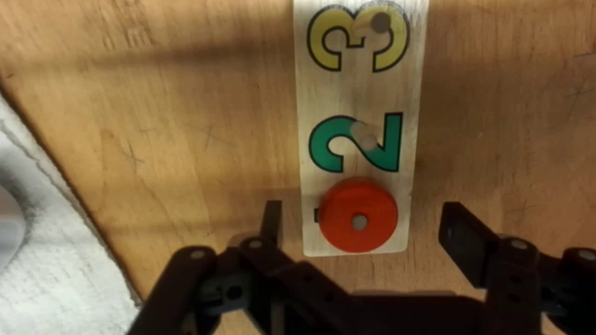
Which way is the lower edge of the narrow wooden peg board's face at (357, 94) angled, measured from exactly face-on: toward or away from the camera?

Away

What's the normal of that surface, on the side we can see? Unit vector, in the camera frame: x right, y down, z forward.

x=0.00, y=0.34, z=-0.94

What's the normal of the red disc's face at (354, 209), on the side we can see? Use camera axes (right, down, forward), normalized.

x=-0.02, y=0.29, z=-0.96

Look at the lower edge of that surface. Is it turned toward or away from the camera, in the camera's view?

Away

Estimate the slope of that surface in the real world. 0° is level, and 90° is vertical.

4°

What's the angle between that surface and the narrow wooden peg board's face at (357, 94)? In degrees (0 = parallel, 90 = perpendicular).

3°

